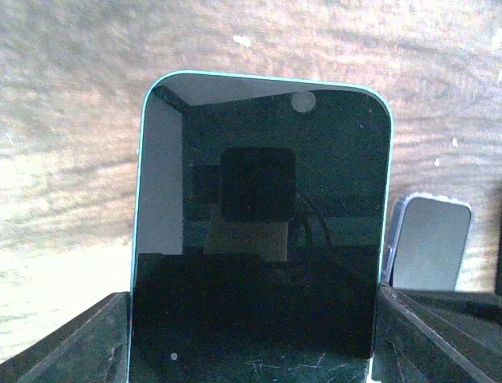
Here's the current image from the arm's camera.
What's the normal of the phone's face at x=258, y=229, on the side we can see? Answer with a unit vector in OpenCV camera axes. [0.05, 0.00, -1.00]
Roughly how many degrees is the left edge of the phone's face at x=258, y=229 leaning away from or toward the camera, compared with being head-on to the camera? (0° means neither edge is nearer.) 4 deg toward the camera
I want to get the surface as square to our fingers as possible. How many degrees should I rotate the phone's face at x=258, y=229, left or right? Turn it 3 deg left
